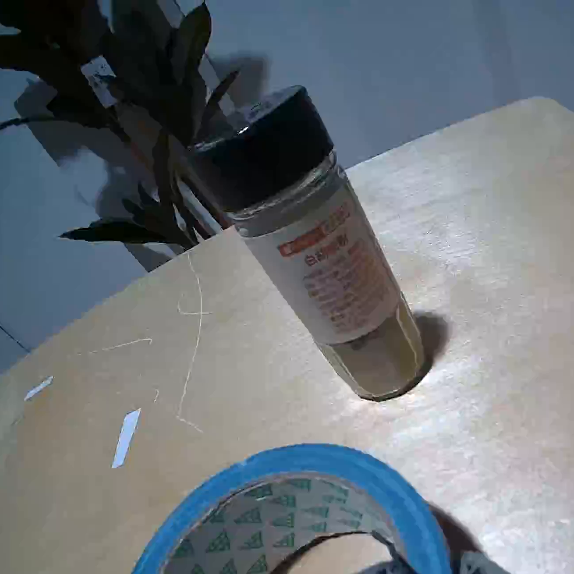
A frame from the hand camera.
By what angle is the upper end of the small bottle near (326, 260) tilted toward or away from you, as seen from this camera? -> Toward by 30 degrees
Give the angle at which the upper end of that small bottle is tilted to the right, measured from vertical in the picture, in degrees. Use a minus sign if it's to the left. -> -29
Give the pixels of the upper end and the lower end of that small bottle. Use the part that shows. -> (241, 109) and (401, 393)
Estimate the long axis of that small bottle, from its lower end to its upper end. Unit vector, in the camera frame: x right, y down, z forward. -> [-0.49, -0.74, -0.45]
